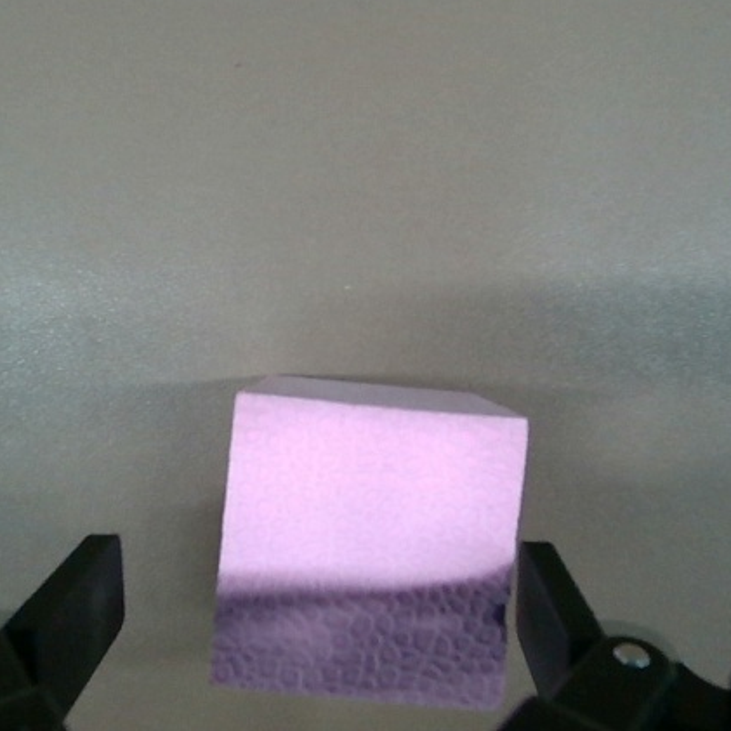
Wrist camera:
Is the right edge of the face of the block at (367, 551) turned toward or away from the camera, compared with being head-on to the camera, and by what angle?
Away by 1°
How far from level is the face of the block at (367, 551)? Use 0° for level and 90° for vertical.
1°
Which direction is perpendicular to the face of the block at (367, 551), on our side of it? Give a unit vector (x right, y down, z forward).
x=0.02, y=0.04, z=-1.00
